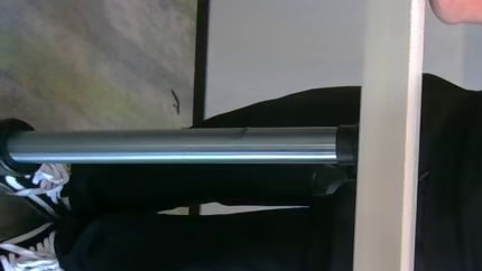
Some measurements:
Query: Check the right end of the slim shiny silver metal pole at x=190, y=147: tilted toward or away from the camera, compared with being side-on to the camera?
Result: toward
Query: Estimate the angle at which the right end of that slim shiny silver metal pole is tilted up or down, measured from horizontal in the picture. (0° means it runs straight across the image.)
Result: 0°
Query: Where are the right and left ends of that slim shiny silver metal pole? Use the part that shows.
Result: x=337, y=146 and x=6, y=149
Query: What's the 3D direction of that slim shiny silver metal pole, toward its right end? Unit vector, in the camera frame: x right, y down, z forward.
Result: [0.88, -0.04, -0.47]
